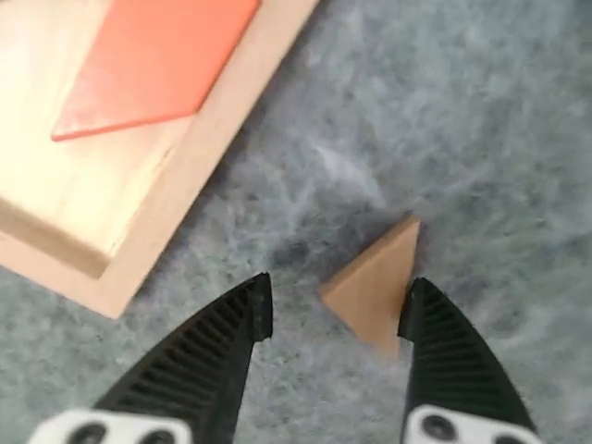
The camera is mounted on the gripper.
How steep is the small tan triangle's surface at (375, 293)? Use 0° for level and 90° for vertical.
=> 1 deg.
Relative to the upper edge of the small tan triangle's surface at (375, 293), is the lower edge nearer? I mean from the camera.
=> No.
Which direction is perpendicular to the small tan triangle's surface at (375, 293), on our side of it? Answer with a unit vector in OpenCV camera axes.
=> (0.04, 0.39, -0.92)
